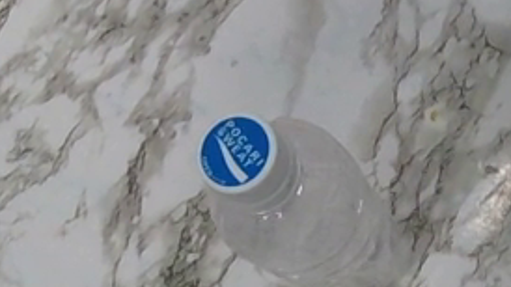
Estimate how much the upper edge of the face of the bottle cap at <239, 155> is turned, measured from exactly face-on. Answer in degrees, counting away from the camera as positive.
21
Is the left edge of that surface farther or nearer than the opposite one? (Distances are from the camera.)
farther
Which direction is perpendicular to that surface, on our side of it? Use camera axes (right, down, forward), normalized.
[-0.31, -0.35, -0.88]
